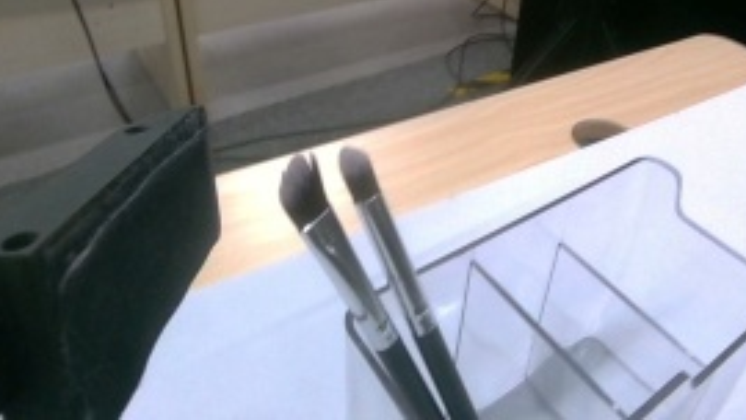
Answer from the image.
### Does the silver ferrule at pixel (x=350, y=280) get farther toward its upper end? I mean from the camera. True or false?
false

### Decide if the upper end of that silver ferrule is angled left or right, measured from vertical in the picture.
left

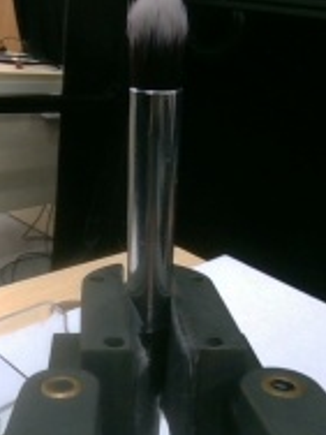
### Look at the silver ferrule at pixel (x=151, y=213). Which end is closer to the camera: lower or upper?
the upper end

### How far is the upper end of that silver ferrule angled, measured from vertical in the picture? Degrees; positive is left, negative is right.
-2

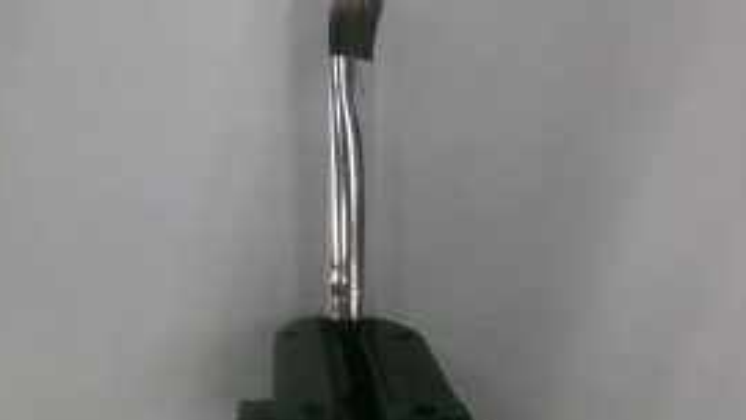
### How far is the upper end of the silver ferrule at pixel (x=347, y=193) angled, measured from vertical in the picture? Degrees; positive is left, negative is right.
-2

